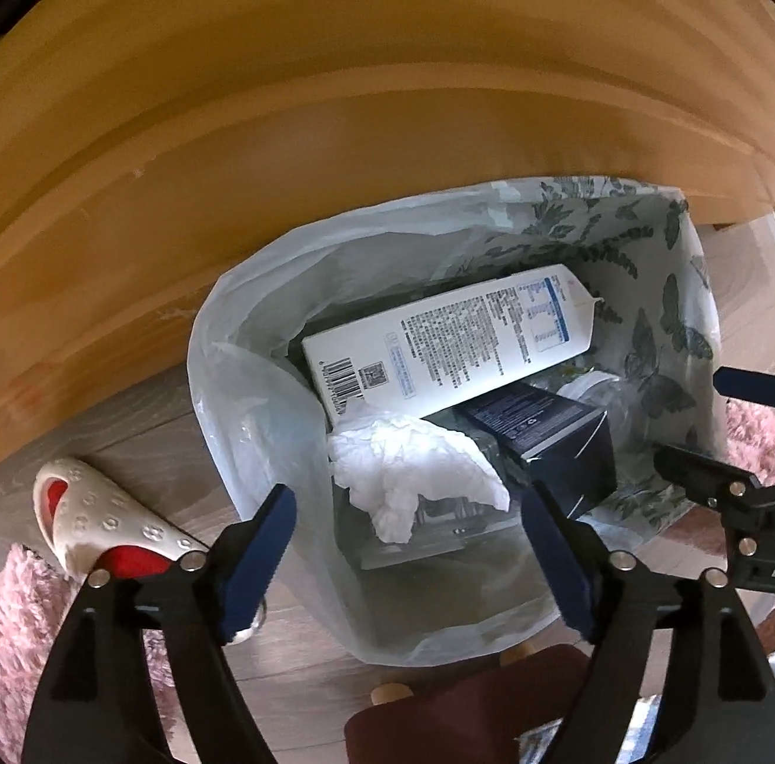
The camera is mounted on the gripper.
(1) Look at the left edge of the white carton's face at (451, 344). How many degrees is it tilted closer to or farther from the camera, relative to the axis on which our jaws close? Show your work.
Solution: Normal (right, down, forward): (0.17, 0.00, -0.99)
Line between the fingertips: (1.00, 0.01, -0.04)
Result: Closer by 12°
